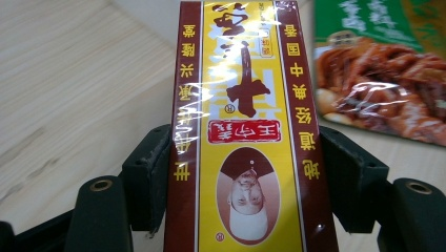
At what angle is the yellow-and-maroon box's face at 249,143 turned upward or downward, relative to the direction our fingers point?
37 deg up
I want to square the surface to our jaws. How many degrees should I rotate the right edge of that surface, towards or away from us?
0 deg
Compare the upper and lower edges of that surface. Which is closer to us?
lower
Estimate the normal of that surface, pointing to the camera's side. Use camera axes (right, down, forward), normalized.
[0.00, -0.34, -0.94]
